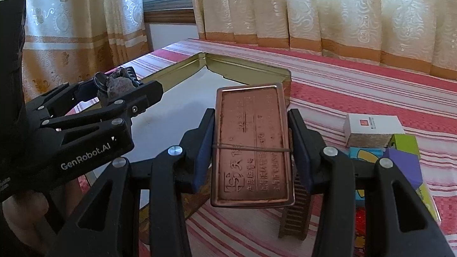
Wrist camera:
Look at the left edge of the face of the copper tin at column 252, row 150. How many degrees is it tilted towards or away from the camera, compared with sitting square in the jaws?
7 deg away
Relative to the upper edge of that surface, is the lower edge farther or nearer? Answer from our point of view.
nearer
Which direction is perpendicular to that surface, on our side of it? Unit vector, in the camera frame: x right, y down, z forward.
x=-0.21, y=-0.40, z=-0.89
